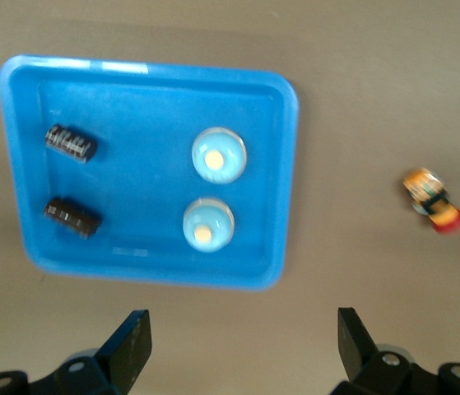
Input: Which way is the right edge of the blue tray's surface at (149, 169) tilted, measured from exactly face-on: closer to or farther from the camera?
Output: Closer.
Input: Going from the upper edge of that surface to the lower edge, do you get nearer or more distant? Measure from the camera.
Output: More distant.
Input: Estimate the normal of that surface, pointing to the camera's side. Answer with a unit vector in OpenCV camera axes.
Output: (-0.14, 0.28, -0.95)
